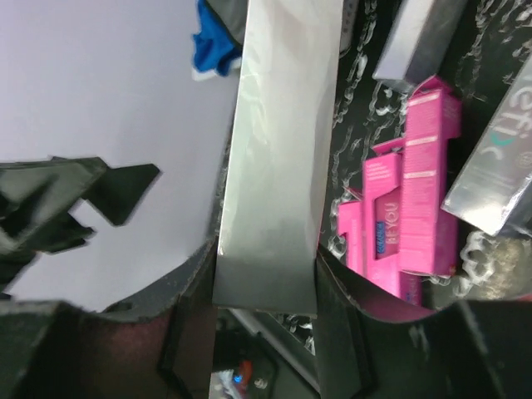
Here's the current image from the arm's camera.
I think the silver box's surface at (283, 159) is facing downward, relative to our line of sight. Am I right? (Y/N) N
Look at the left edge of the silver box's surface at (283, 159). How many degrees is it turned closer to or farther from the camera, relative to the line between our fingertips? Closer by 1°.
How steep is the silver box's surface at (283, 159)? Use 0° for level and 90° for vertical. 56°.
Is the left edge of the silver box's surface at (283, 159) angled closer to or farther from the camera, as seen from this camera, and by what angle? Closer by 4°.
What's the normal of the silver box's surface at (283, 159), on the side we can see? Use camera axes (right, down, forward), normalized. (0.01, -0.14, -0.99)
